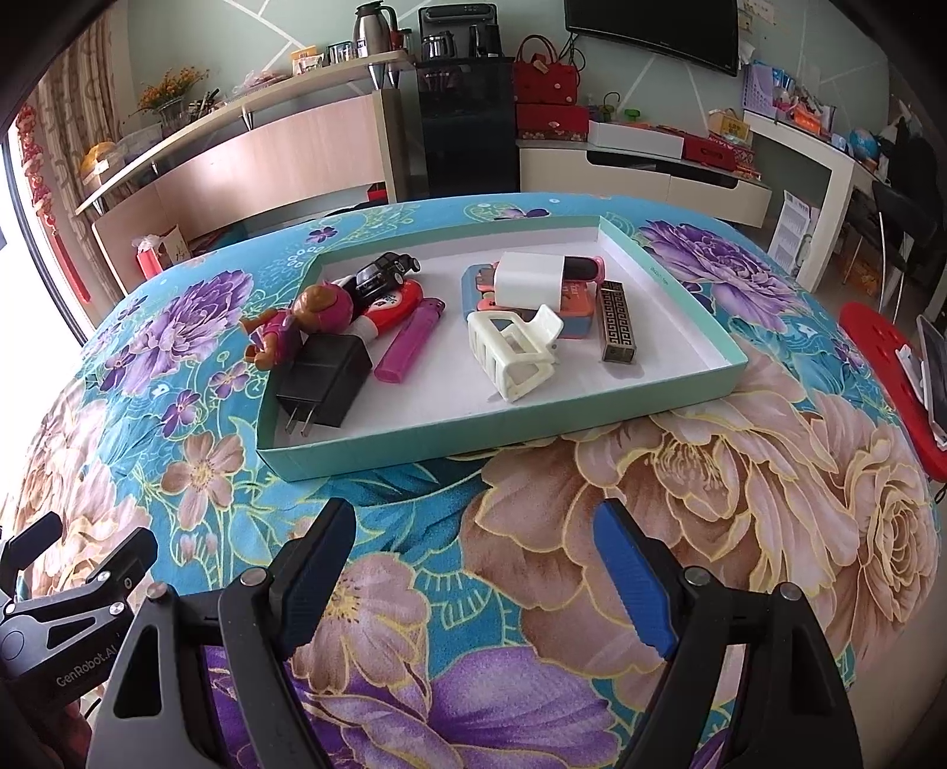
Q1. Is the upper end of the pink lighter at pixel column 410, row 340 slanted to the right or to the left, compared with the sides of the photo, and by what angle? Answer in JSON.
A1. {"direction": "right", "degrees": 33}

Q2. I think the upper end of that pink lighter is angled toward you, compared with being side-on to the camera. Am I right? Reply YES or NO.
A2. NO

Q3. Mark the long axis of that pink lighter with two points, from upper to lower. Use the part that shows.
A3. column 438, row 298 and column 384, row 383

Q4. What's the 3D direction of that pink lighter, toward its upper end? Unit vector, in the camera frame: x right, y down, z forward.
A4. [0.32, -0.73, 0.61]

